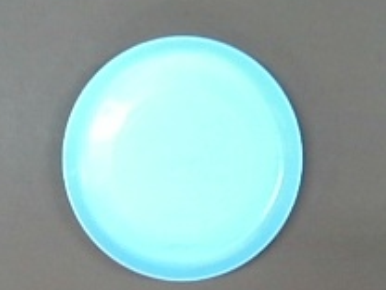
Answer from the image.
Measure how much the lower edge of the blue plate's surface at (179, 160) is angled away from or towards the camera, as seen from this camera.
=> 1 degree away
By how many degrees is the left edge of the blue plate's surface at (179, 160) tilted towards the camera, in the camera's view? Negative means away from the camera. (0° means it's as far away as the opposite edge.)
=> -1
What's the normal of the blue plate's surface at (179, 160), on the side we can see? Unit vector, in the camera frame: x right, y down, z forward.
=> [0.00, -0.01, -1.00]
